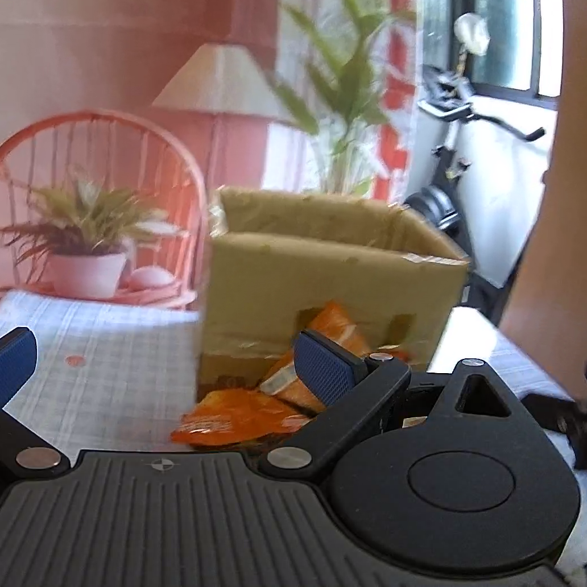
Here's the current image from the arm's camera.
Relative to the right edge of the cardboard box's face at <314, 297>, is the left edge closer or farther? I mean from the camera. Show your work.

Normal (right, down, forward): x=0.15, y=0.48, z=-0.87
Result: closer

